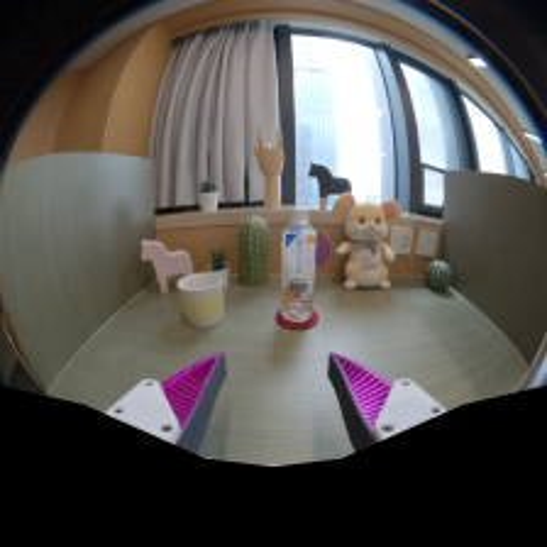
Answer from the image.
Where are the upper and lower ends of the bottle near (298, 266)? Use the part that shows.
(300, 211) and (295, 321)
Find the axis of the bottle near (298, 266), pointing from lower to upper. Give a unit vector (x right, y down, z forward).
(0.00, -0.94, -0.34)
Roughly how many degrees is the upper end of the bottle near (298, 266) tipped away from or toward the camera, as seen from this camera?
19° toward
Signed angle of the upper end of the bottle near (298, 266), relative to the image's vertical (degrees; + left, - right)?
-2
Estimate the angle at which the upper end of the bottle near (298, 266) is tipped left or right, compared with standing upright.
1° right
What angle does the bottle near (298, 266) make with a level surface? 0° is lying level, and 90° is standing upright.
89°
